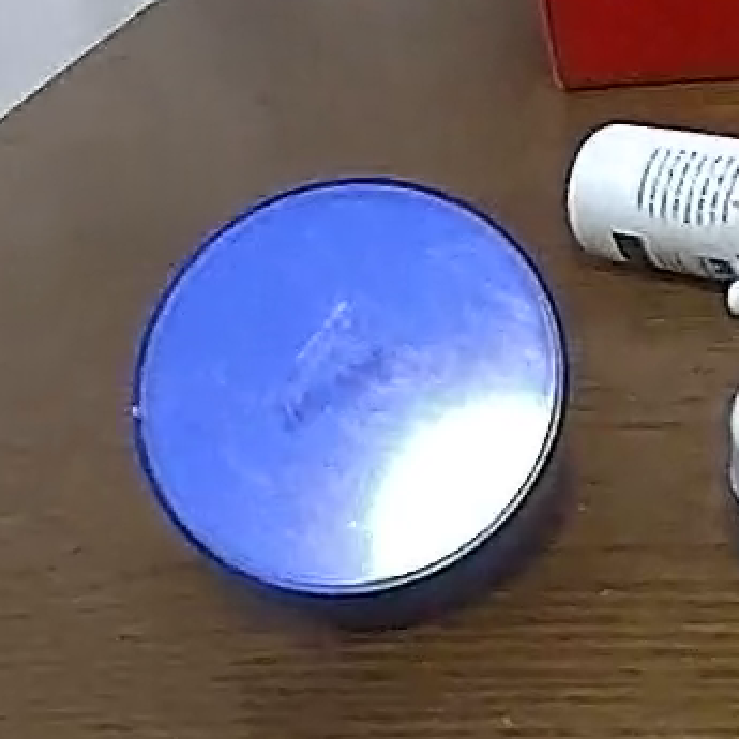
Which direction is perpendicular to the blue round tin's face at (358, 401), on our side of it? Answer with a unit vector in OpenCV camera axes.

[-0.11, -0.37, -0.92]

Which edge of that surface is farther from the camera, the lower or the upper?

the upper edge

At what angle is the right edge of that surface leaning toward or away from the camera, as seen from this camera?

7 deg toward the camera

